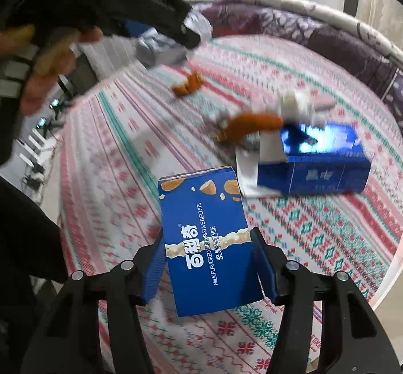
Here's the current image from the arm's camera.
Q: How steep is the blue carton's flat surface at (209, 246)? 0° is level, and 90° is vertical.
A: 7 deg
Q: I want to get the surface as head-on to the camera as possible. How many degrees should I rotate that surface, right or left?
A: turn it 1 deg right
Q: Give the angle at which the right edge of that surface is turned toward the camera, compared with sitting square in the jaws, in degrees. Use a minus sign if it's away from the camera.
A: 1
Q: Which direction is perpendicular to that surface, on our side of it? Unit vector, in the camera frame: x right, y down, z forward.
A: (-0.06, -0.37, -0.93)
